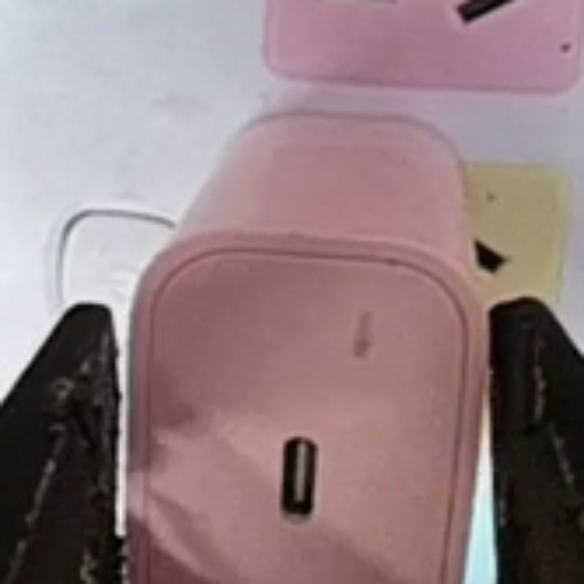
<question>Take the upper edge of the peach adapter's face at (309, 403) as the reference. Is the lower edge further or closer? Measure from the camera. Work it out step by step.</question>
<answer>Normal (right, down, forward): [-0.08, 0.36, -0.93]
Result: further</answer>
